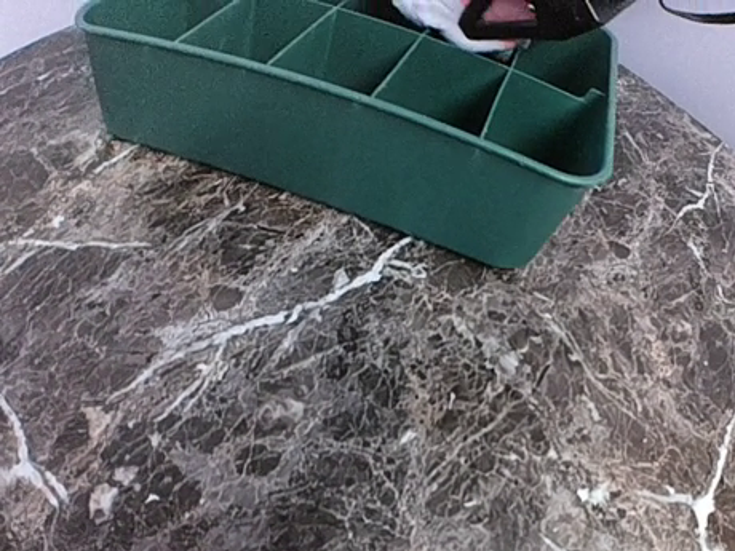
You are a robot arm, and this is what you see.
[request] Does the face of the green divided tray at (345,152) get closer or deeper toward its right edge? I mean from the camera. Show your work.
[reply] Normal (right, down, forward): [-0.34, 0.77, -0.54]
Result: Closer.
